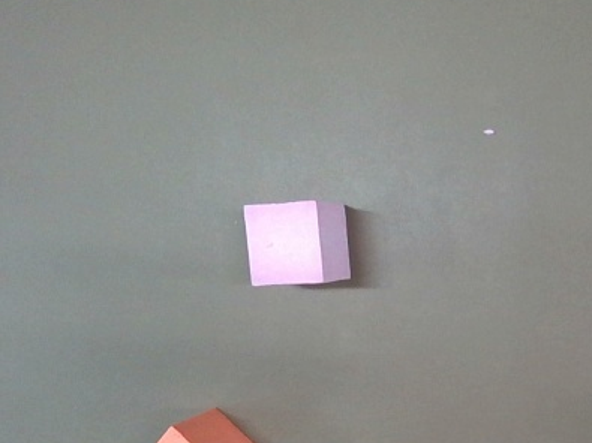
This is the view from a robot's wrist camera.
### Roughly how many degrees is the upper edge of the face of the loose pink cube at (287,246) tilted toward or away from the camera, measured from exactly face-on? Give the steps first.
Normal (right, down, forward): (-0.44, -0.04, -0.90)
Result: 0 deg

